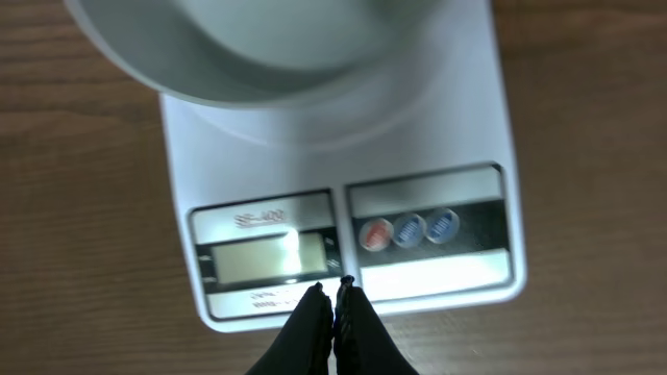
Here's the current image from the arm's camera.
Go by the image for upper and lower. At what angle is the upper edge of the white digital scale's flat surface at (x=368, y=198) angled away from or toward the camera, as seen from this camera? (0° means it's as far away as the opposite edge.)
7 degrees toward
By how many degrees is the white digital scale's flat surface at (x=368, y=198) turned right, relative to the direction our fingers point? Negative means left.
-4
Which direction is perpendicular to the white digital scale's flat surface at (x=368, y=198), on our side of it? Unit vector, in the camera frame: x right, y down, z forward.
x=-0.08, y=0.09, z=-0.99
